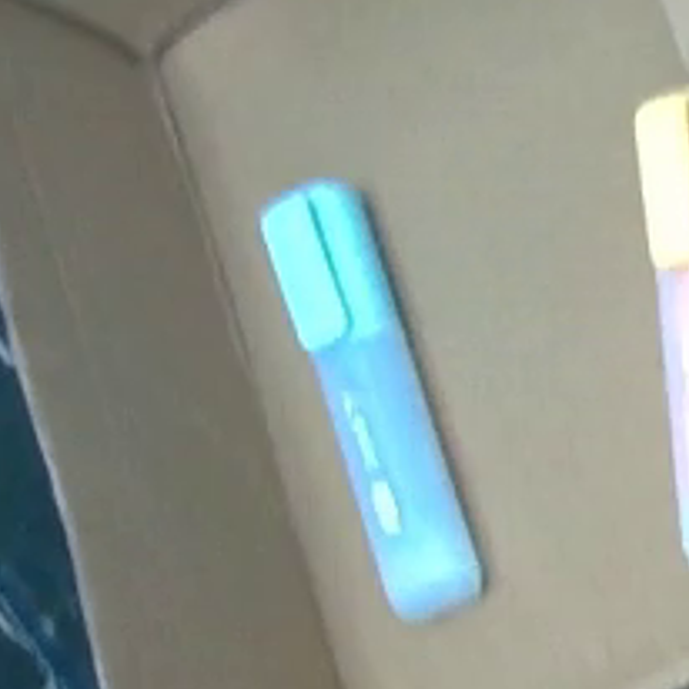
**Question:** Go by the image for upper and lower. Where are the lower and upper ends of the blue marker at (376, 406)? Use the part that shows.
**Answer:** (447, 614) and (299, 184)

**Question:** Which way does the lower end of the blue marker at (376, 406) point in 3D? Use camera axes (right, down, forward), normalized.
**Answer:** (0.22, 0.88, -0.42)

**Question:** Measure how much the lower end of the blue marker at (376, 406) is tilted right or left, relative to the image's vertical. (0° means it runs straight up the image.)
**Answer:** 19 degrees right

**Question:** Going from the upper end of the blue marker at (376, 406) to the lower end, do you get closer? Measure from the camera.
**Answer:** Yes

